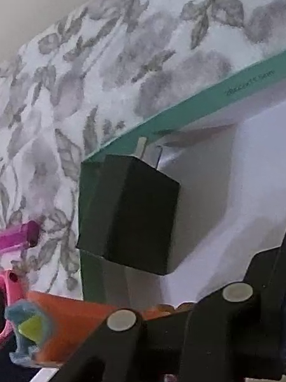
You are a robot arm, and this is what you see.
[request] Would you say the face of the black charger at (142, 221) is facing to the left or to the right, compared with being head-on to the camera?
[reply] right
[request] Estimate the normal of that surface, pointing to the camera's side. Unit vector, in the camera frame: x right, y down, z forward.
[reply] [0.64, 0.02, -0.77]
